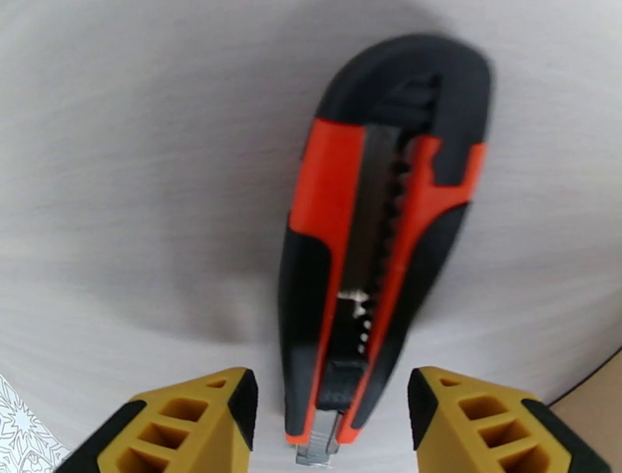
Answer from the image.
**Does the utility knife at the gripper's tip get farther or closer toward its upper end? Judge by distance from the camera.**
Closer

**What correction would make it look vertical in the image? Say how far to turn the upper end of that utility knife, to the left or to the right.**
Turn it 15 degrees left

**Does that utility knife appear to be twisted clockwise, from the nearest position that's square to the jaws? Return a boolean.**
True

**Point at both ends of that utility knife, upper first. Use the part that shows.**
<421, 30> and <303, 465>

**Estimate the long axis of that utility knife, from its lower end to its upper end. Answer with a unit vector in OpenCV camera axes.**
(0.17, -0.90, -0.41)

